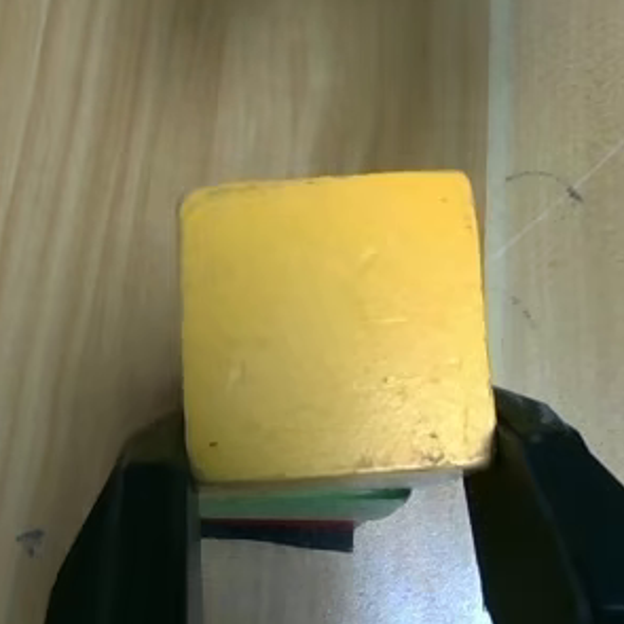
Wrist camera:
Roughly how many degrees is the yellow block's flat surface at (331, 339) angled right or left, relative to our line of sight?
right by 5 degrees
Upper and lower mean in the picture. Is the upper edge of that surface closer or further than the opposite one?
further
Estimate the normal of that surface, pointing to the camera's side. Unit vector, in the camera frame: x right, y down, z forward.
x=0.06, y=-0.28, z=-0.96
